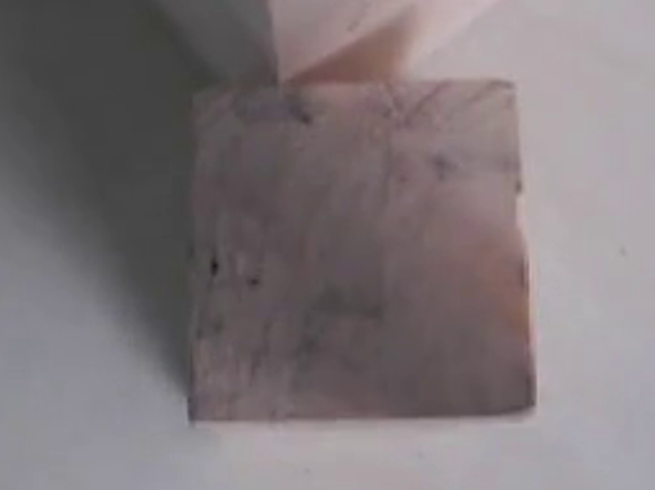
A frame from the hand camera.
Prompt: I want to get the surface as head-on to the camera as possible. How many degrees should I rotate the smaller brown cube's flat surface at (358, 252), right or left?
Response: Turn it right by 1 deg

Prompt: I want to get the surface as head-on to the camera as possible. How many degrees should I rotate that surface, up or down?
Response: Turn it down by 10 deg

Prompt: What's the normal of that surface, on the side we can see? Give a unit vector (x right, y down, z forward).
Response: [-0.04, -0.18, -0.98]

